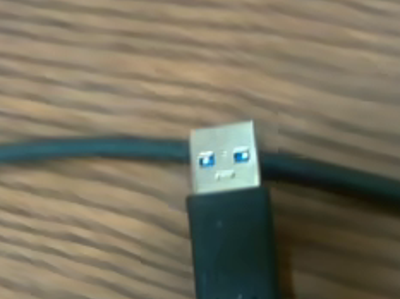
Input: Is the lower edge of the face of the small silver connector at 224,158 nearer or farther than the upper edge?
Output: Nearer.
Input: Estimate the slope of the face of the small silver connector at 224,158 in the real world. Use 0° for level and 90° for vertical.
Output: 15°.
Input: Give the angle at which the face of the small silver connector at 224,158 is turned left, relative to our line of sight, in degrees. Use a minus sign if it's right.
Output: 11
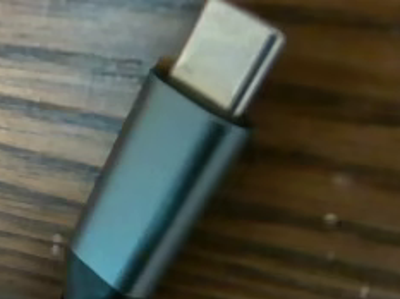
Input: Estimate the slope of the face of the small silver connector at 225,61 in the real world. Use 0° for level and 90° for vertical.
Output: 9°.
